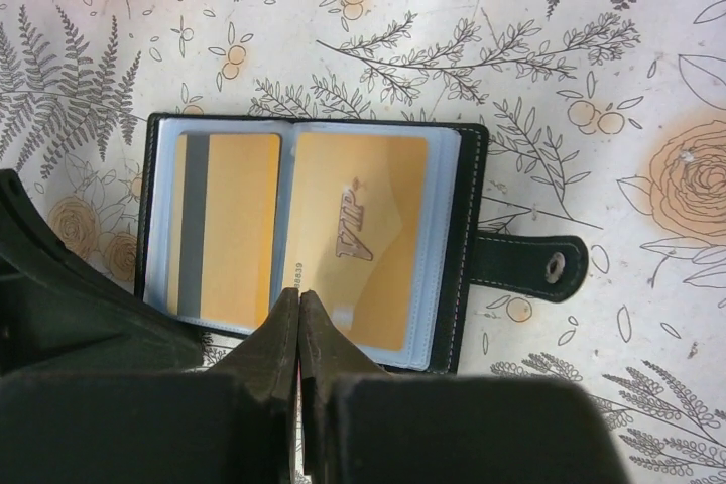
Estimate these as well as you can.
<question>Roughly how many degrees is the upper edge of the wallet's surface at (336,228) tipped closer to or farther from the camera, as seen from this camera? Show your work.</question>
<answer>Normal (right, down, forward): (-0.18, 0.01, -0.98)
Result: farther by 1 deg</answer>
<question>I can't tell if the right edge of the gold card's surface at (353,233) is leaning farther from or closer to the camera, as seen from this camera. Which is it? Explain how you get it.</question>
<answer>Normal (right, down, forward): (-0.18, 0.01, -0.98)
Result: closer</answer>
